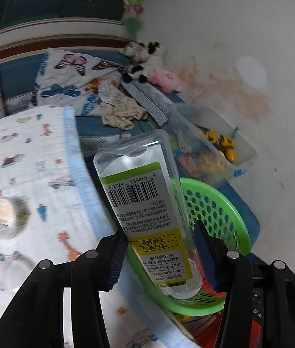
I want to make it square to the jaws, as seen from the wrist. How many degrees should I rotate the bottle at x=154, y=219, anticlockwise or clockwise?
turn it 18° clockwise
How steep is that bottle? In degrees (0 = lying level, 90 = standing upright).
39°
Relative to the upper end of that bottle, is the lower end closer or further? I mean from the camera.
further
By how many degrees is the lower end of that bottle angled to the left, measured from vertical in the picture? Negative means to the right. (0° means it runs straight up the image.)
-21
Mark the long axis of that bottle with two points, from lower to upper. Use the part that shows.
x=186, y=298 and x=126, y=138
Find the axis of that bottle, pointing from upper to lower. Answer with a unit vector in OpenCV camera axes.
(0.31, 0.93, 0.18)
